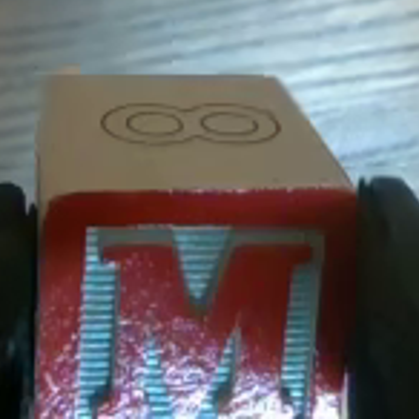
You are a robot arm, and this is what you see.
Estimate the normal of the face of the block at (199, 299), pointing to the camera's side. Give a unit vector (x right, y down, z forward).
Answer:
x=0.14, y=0.39, z=-0.91
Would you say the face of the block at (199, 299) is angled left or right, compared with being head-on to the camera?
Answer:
right
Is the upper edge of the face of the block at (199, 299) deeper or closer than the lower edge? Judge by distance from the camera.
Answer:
closer
